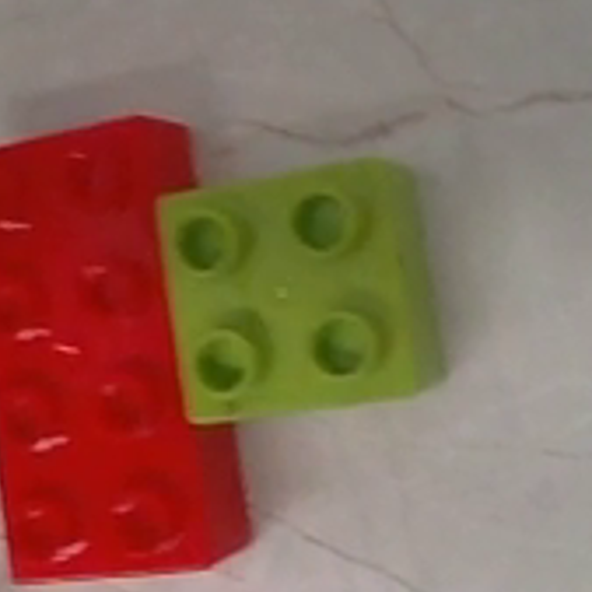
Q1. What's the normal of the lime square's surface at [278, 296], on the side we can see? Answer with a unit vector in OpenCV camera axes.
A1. [-0.27, 0.03, -0.96]

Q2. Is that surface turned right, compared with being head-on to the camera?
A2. Nope

